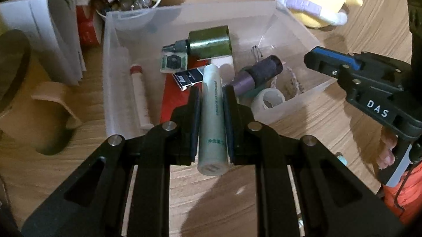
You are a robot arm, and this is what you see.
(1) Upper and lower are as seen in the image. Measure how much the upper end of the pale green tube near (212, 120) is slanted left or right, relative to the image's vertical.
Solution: 1 degree left
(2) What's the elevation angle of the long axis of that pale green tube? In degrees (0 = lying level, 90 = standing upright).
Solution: 18 degrees
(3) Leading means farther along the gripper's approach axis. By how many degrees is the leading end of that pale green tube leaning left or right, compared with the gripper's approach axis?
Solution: 0 degrees
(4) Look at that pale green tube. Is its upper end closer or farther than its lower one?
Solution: farther
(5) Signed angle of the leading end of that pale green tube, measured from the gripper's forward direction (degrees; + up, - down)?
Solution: 11
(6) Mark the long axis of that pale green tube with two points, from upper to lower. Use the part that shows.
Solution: (211, 64) and (213, 176)
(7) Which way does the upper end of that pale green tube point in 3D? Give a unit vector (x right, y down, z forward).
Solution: x=-0.01, y=-0.76, z=0.65
